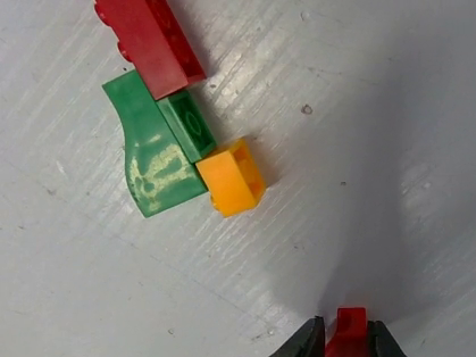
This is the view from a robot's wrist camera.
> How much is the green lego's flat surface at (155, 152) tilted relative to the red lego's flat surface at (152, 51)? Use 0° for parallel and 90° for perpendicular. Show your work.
Normal (right, down, forward): x=-0.22, y=0.26, z=-0.94
Other normal: x=-0.23, y=0.27, z=-0.94
Result: 1 degree.
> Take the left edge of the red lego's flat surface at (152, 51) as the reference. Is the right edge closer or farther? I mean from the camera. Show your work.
Normal (right, down, forward): x=-0.23, y=0.27, z=-0.94
Result: Closer.
